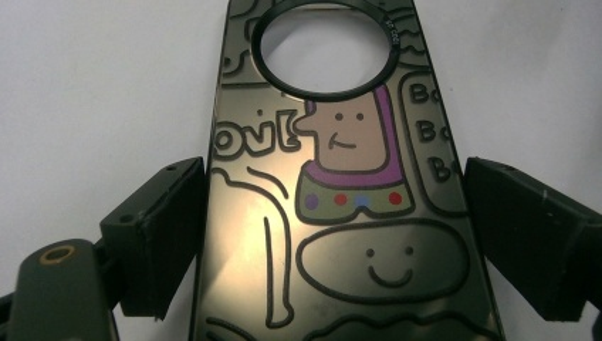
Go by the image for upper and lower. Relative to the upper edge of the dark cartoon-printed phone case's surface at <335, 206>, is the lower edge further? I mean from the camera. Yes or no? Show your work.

Normal (right, down, forward): [-0.02, -0.43, -0.90]
Result: No.

